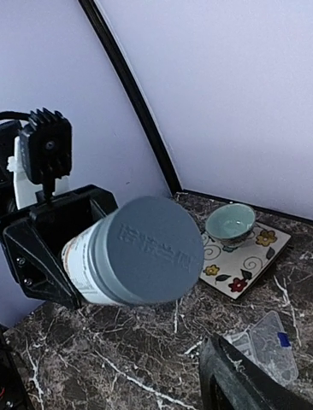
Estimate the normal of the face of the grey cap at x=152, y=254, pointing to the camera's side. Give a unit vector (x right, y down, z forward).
x=0.44, y=-0.33, z=-0.84
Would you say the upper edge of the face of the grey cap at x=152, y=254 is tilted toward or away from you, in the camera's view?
away from me
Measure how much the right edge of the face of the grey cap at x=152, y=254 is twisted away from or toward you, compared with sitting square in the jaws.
15° away from me
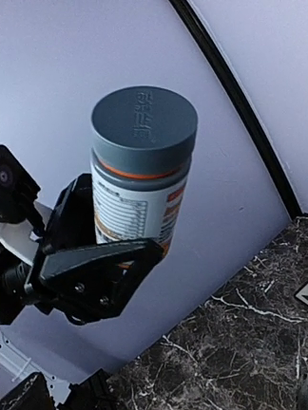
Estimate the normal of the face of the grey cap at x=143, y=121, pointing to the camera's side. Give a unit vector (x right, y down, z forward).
x=0.08, y=-0.58, z=-0.81
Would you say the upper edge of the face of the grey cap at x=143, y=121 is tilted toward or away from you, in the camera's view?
away from me
